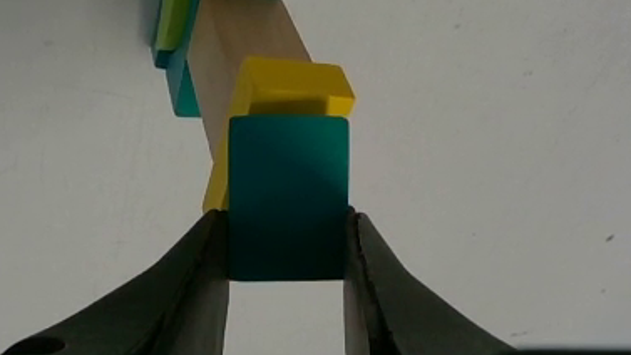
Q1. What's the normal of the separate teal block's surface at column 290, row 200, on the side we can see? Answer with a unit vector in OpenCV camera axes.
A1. x=0.09, y=0.01, z=-1.00

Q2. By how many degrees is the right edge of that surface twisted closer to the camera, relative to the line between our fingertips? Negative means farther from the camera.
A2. -5

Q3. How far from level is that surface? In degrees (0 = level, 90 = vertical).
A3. 47 deg.

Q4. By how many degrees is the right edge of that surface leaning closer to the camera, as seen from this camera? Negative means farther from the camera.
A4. -3

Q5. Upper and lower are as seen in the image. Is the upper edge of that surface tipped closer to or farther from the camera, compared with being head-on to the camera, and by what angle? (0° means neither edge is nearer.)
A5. Closer by 3 deg.

